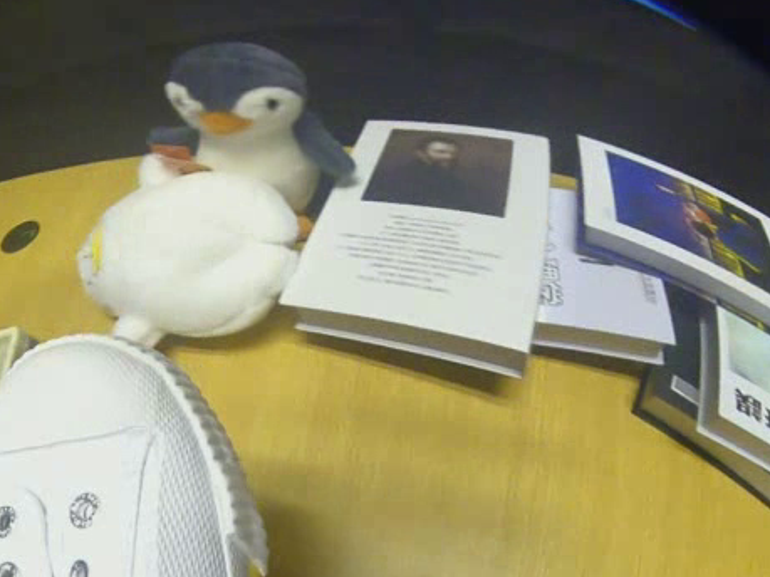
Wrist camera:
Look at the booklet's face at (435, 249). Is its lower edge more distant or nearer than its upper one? nearer
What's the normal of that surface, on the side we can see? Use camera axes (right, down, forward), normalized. [-0.15, -0.64, -0.76]
